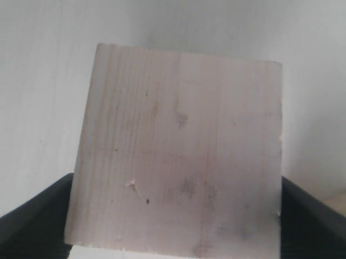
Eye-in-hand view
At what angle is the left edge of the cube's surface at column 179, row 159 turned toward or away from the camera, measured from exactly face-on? Toward by 2 degrees
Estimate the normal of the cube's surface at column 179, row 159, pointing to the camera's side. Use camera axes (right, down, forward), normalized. (0.02, -0.14, -0.99)
